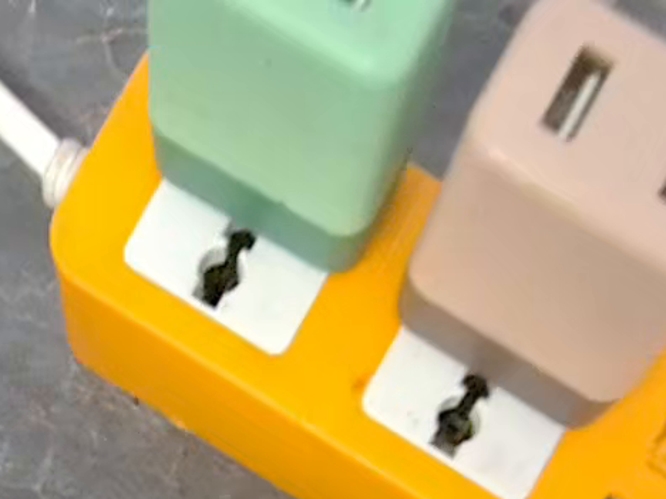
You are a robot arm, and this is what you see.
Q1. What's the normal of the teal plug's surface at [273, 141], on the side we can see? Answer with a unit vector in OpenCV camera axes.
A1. [-0.45, 0.74, -0.51]

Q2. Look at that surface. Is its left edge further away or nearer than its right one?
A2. Further away

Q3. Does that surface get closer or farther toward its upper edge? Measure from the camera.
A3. Closer

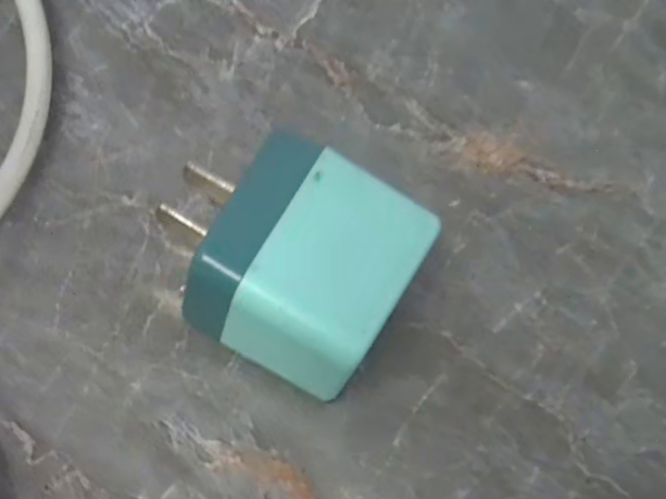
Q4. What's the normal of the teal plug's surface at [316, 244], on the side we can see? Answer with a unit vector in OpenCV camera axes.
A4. [0.27, -0.52, -0.81]

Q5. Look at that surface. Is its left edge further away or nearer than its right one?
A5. Nearer

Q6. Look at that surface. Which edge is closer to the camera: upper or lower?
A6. The lower edge

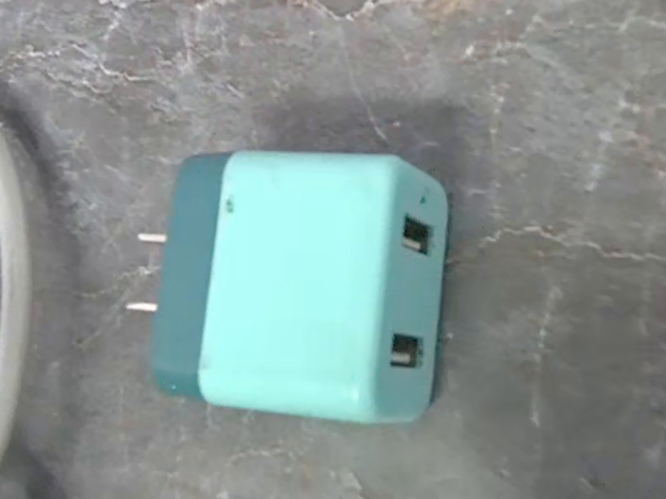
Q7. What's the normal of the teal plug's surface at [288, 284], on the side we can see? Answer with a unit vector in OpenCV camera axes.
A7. [-0.48, -0.16, -0.87]

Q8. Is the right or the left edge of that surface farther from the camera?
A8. The left edge

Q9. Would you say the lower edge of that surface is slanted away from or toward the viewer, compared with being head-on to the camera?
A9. Toward the viewer

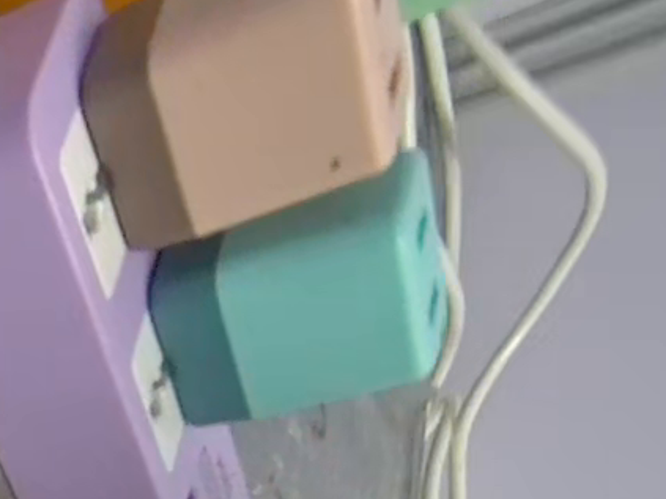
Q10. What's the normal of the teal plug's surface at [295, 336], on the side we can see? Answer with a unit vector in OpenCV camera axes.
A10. [-0.07, 0.60, -0.80]

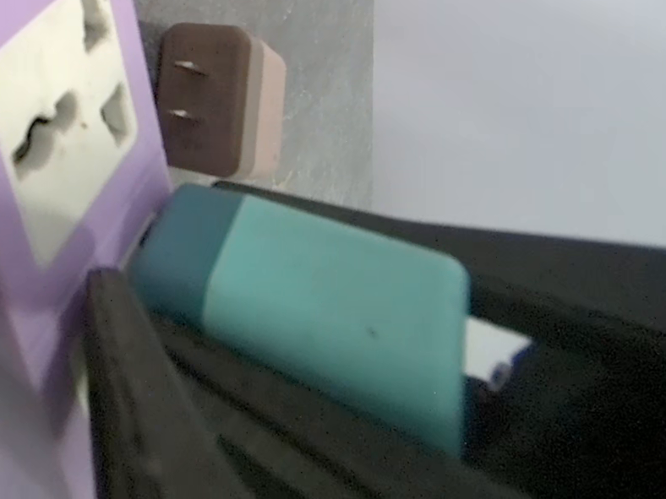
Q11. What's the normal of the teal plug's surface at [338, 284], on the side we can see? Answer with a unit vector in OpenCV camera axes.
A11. [0.10, -0.66, -0.74]

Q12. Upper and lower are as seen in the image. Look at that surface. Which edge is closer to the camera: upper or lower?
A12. The lower edge

